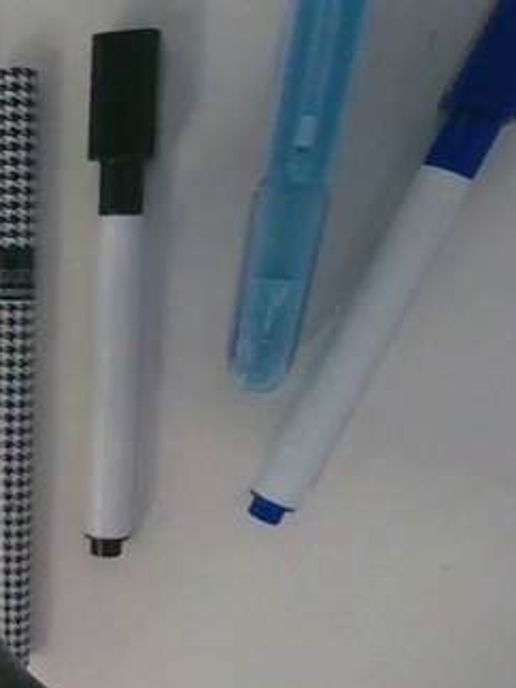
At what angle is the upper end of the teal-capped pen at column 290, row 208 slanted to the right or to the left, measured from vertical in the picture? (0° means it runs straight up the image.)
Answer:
12 deg to the right
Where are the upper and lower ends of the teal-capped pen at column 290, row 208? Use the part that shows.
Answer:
column 335, row 0 and column 251, row 389
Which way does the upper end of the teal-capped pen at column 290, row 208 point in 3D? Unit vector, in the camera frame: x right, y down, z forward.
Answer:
[0.17, -0.97, -0.19]
